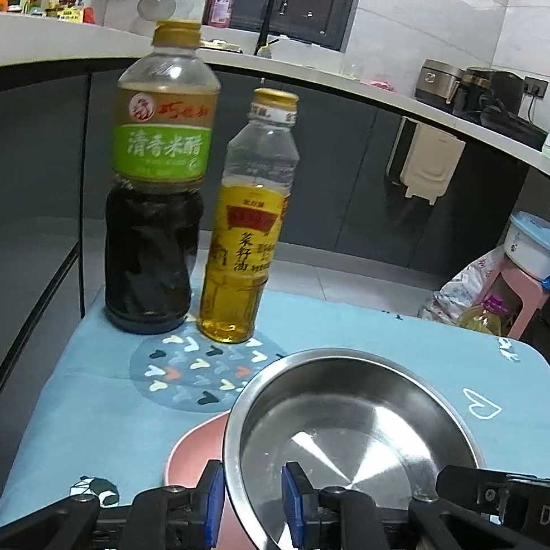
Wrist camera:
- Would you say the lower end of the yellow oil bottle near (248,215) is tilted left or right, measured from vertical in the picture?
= Left.
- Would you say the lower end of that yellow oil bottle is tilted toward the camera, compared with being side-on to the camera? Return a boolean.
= False
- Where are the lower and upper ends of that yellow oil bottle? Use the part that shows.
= (219,342) and (280,90)
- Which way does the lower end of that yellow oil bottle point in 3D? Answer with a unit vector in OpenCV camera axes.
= x=-0.25, y=0.88, z=0.40
